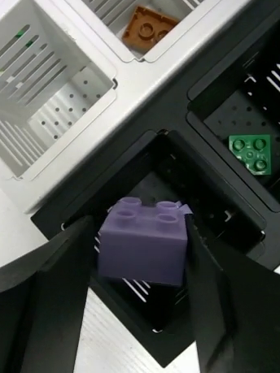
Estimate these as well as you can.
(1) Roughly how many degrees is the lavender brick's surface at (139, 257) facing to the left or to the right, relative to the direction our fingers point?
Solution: 6 degrees left
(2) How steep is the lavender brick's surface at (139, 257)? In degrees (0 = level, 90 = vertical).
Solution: 16 degrees
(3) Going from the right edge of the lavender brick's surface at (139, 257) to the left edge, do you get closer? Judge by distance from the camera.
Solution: no
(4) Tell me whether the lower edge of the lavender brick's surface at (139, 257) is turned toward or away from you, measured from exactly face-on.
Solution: away
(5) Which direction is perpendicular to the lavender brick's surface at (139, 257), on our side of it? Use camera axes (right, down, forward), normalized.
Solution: x=-0.12, y=0.26, z=-0.96
